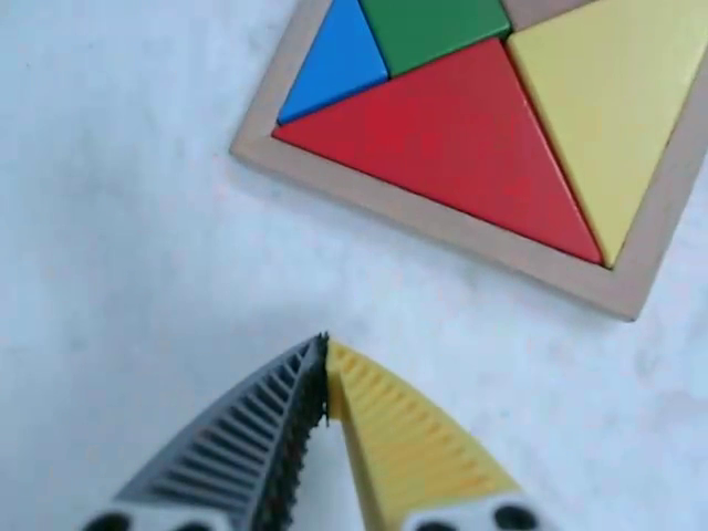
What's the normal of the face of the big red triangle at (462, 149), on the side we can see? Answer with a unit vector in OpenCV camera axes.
[-0.13, -0.15, -0.98]
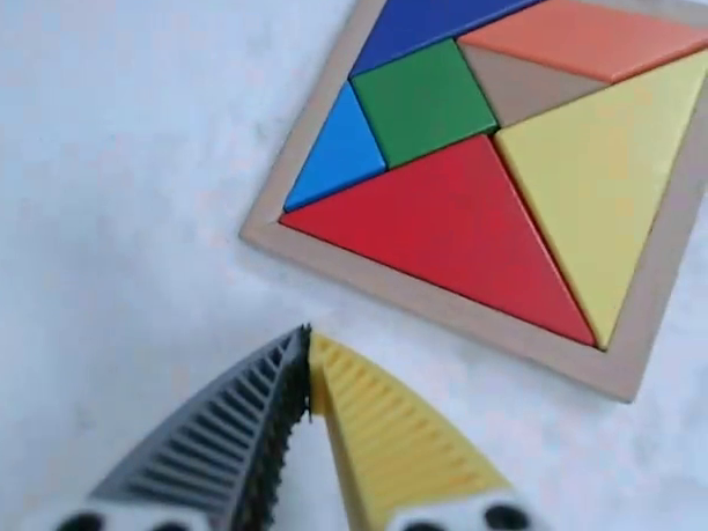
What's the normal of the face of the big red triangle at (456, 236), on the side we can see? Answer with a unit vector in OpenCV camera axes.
[-0.14, -0.23, -0.96]
